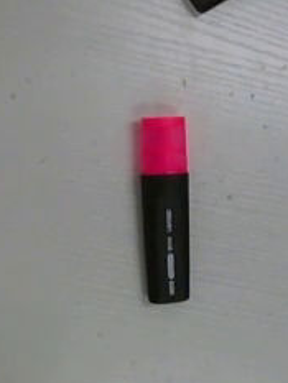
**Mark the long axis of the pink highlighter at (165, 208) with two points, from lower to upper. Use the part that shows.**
(169, 302) and (161, 117)

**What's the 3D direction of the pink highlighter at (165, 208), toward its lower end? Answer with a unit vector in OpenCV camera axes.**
(0.05, 1.00, 0.07)

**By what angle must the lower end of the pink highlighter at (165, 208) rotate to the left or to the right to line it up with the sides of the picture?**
turn it 3 degrees left

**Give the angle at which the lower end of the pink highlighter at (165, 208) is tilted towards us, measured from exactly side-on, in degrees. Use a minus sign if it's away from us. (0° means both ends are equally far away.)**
-6

